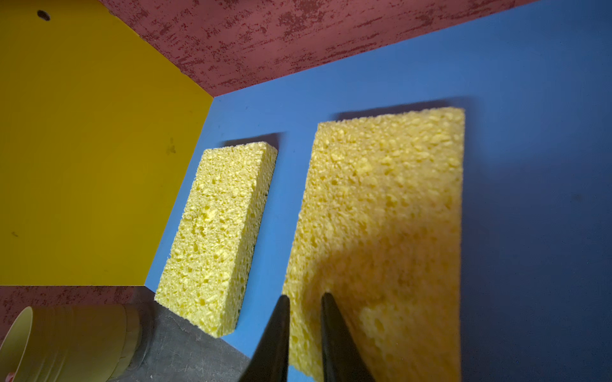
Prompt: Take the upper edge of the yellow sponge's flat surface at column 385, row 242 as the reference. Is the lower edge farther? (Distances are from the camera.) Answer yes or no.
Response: No.

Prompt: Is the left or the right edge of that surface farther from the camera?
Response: The left edge.

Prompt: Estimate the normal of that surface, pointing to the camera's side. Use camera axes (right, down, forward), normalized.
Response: [-0.48, -0.34, -0.81]

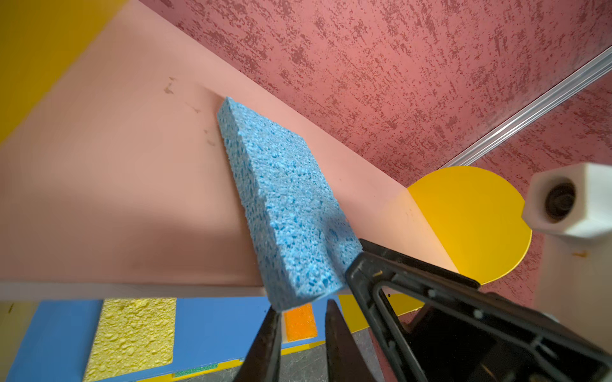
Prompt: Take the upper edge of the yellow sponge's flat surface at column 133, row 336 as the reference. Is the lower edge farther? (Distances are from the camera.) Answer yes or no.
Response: No.

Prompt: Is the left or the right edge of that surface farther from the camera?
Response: The right edge.

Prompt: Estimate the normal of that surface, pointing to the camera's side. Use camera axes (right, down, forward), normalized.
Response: [0.65, -0.56, -0.51]

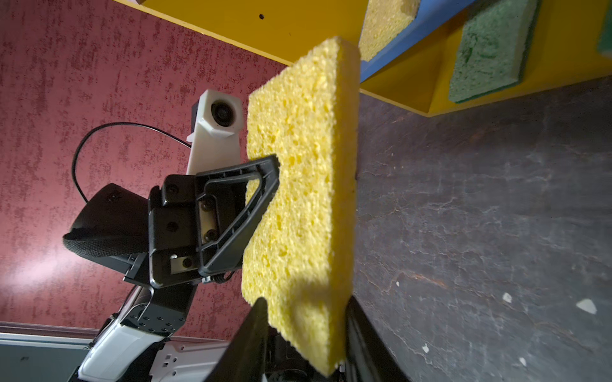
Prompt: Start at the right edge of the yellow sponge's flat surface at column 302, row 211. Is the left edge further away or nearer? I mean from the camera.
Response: Further away.

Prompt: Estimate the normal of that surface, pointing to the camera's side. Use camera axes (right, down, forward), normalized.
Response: [-0.78, -0.01, -0.62]

